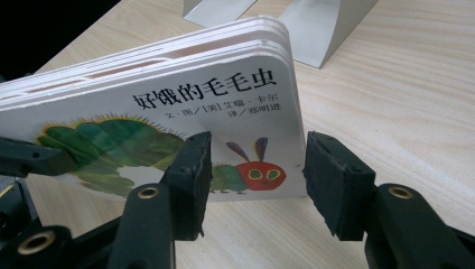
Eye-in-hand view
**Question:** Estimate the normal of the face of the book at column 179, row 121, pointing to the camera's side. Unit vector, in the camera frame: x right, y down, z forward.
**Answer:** [-0.09, 0.78, -0.62]

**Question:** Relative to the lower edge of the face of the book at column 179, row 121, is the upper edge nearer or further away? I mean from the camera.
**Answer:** nearer

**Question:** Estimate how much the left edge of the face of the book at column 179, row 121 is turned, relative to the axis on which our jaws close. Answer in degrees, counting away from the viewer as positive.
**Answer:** 5

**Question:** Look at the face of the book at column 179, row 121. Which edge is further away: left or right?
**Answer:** left

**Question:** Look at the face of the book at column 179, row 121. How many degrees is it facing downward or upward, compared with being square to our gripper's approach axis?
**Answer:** 33 degrees down

